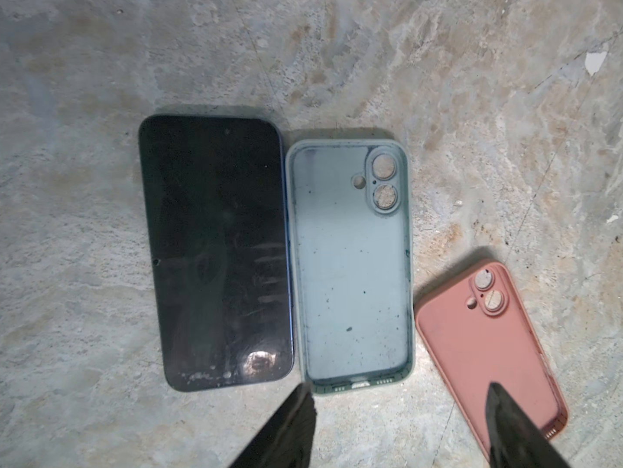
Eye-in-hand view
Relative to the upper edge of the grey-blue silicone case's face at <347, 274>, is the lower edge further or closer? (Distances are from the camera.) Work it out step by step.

Normal (right, down, forward): (-0.08, 0.12, -0.99)
Result: Further.

